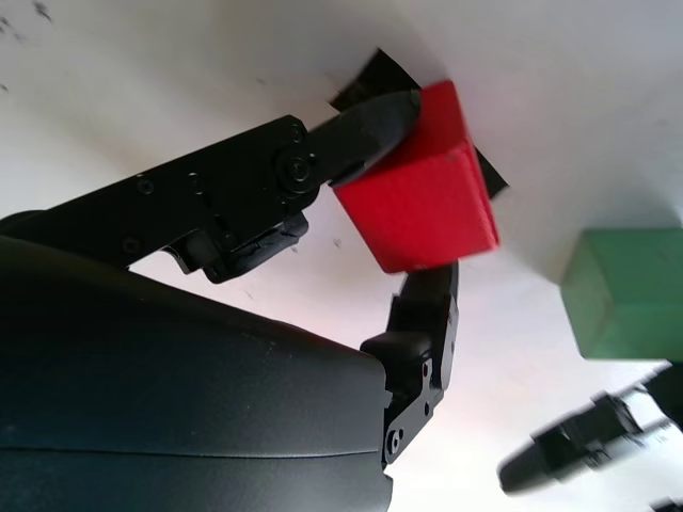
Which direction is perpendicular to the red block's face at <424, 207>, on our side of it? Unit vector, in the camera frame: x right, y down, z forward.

[-0.12, 0.71, -0.69]

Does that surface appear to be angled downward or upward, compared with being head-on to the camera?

downward

